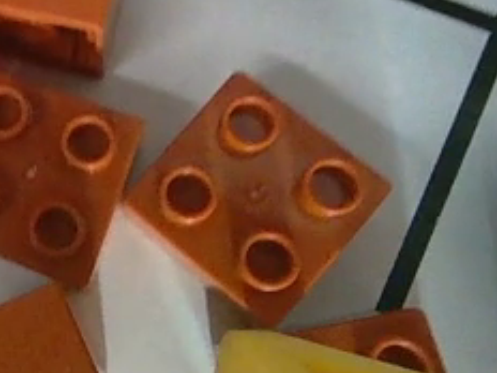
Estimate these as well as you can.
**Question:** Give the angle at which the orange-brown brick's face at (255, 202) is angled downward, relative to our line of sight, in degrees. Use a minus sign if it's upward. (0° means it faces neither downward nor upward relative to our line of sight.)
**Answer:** -10

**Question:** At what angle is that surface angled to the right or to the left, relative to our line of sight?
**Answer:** right by 9 deg

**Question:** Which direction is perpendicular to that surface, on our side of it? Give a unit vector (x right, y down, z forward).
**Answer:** (0.15, -0.18, -0.97)

